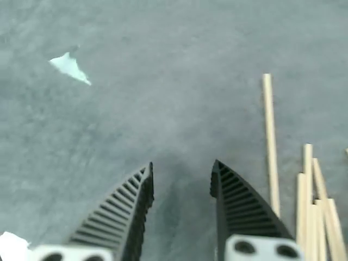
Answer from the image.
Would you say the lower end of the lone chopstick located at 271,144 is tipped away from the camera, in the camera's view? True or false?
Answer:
False
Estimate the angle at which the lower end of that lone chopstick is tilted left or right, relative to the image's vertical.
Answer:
Right by 4°
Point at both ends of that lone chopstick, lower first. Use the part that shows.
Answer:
276,217 and 266,73
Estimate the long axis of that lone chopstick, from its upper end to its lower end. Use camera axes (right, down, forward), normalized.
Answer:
(-0.06, 0.95, -0.31)
